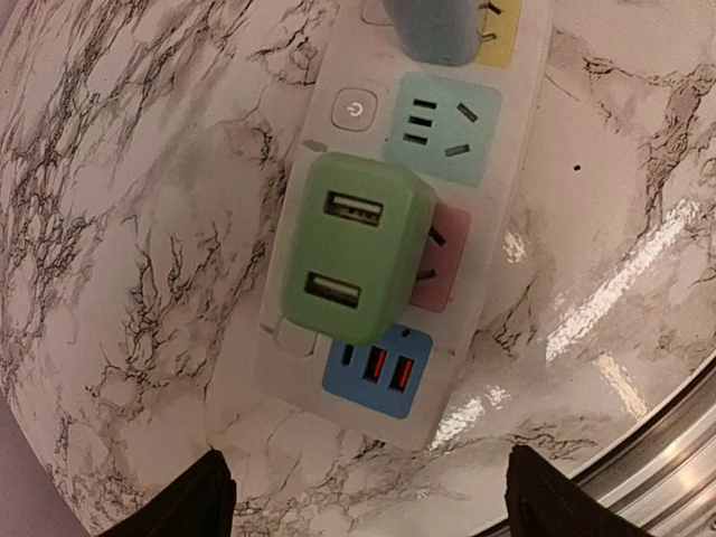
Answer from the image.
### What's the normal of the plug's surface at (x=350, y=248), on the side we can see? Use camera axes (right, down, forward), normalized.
[-0.28, 0.11, -0.95]

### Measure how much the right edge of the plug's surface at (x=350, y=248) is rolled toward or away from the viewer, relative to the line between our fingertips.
Toward the viewer by 15°

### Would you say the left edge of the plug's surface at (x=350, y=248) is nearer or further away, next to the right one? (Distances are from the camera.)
Further away

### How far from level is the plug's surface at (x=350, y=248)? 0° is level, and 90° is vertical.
2°

